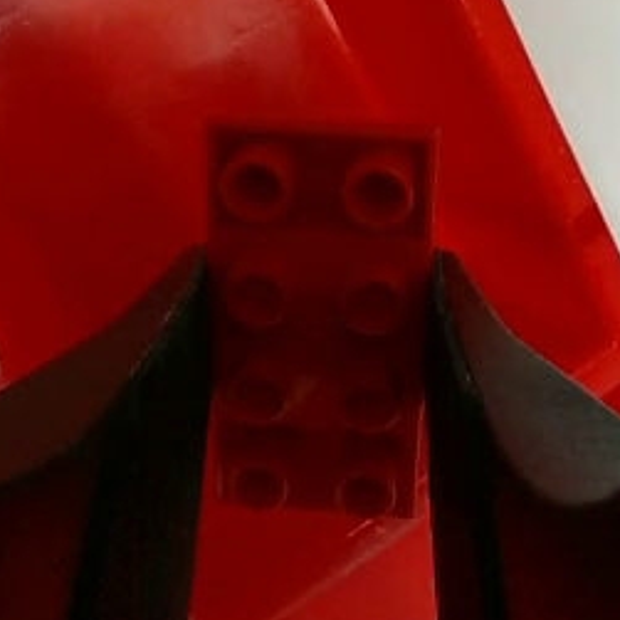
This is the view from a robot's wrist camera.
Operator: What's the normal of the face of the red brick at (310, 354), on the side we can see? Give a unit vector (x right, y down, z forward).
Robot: (-0.07, 0.44, -0.90)
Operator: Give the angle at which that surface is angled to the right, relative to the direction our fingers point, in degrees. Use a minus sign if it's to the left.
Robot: 0
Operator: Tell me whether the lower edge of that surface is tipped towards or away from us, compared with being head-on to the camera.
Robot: Away from us
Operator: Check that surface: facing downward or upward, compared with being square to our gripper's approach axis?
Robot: Upward
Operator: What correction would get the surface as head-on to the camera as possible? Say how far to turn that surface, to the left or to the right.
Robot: Turn it 4 degrees to the right
